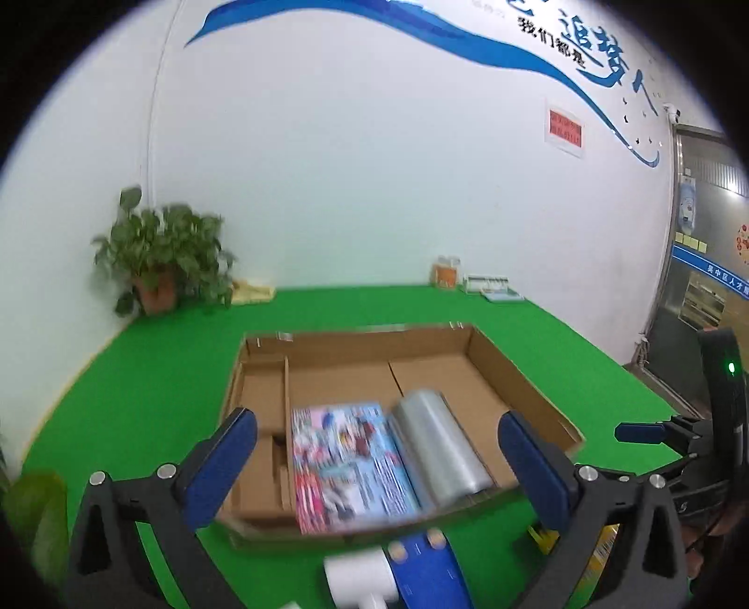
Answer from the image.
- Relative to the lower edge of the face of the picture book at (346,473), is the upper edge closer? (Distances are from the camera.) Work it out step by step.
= Normal (right, down, forward): x=0.07, y=-0.92, z=-0.39
Result: no
